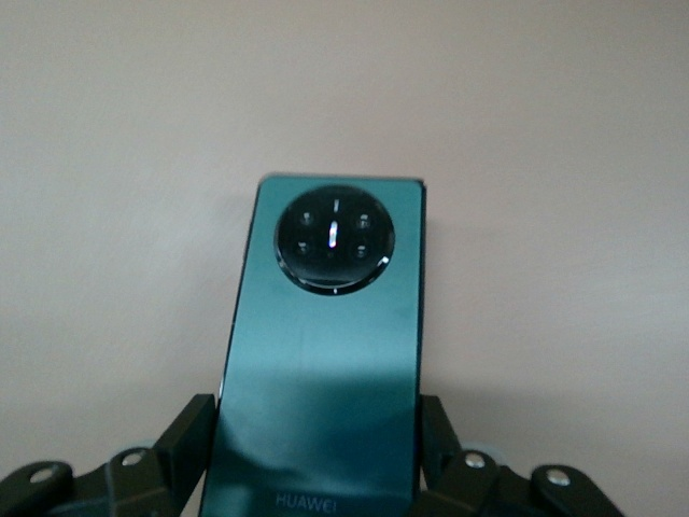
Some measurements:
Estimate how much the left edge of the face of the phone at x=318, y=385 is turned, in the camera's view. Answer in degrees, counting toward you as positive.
-7
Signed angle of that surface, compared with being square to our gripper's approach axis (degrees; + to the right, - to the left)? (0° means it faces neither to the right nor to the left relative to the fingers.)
-4
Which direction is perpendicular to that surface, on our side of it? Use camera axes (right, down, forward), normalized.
[-0.07, -0.33, -0.94]
